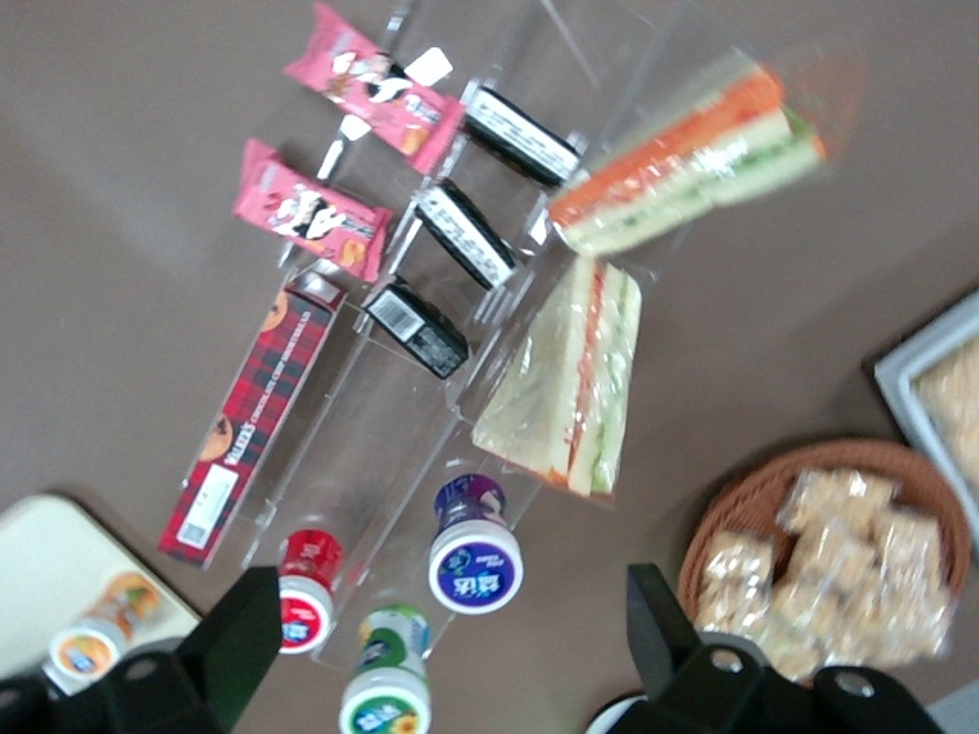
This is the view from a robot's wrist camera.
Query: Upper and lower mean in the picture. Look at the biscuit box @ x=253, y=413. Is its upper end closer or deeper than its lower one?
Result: Closer.
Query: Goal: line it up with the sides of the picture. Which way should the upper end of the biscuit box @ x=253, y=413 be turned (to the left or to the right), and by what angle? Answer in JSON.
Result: {"turn": "left", "degrees": 27}
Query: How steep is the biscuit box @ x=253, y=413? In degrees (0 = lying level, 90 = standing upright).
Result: 0°.
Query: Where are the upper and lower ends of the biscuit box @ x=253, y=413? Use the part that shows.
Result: x=319, y=282 and x=180, y=559
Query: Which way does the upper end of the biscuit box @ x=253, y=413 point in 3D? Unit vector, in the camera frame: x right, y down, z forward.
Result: x=0.50, y=-0.84, z=-0.22
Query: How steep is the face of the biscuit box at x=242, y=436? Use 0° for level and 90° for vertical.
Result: 2°.
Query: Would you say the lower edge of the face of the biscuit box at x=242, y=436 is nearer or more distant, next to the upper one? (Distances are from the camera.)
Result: More distant.
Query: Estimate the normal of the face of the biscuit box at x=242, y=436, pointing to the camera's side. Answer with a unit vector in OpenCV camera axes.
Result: x=0.09, y=0.30, z=-0.95
